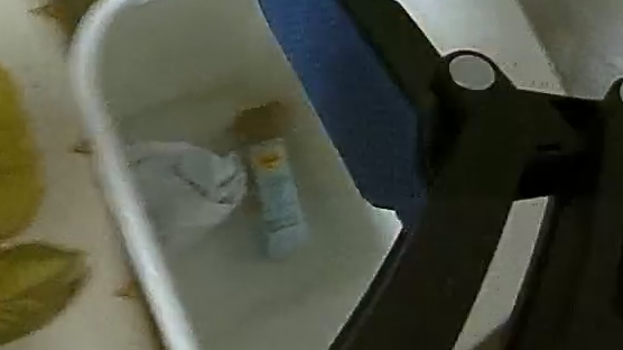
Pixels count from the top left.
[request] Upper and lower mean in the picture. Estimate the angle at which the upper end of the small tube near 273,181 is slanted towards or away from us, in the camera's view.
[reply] 9° towards us
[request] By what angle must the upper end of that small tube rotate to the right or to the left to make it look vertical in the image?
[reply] turn it 13° to the right
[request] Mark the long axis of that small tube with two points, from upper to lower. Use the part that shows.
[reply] 254,107 and 289,255
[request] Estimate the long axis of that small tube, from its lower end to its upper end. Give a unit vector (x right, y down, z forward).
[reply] (-0.28, -0.95, -0.17)
